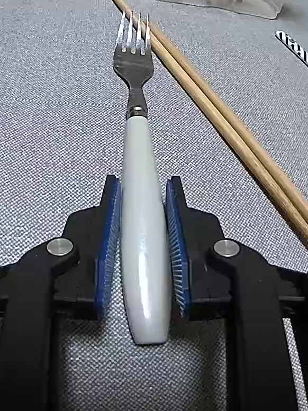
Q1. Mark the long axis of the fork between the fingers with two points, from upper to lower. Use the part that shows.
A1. 130,10 and 150,344

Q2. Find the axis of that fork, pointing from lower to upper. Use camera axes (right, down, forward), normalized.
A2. (-0.08, -0.83, 0.55)

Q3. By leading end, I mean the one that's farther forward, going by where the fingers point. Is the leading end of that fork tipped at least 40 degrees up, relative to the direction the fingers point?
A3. No.

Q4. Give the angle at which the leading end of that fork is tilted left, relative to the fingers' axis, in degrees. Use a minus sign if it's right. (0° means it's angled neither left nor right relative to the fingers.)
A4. 3

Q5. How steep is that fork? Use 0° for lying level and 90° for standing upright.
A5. 6 degrees.

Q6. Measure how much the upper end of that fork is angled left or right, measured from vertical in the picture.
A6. Left by 3 degrees.

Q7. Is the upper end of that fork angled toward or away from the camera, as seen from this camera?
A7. Away.

